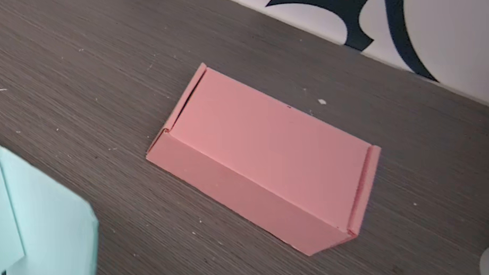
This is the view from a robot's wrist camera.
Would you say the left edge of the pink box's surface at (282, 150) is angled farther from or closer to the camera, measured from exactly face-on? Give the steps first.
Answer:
Normal (right, down, forward): x=0.46, y=-0.58, z=-0.67
Result: closer to the camera
